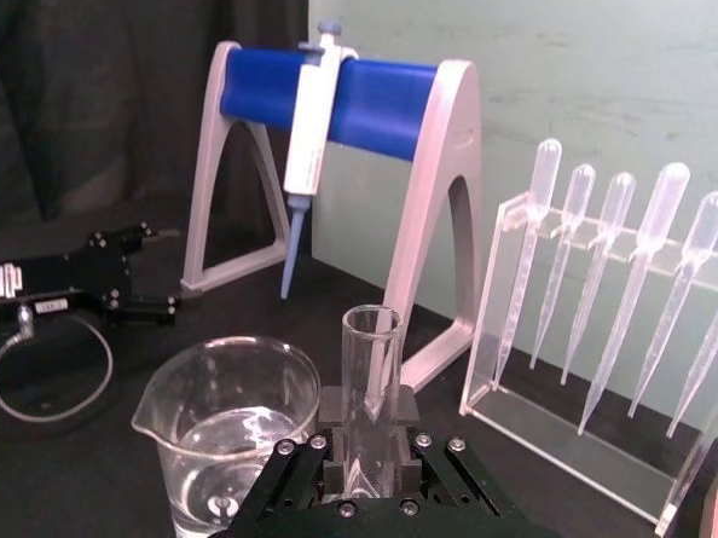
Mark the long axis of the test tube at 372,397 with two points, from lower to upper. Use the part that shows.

369,499 and 375,305

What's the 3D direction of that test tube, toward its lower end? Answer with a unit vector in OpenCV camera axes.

(-0.02, 0.96, 0.29)

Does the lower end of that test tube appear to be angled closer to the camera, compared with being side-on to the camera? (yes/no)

no

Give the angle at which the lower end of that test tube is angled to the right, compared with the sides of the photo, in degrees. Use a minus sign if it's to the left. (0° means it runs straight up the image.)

-2

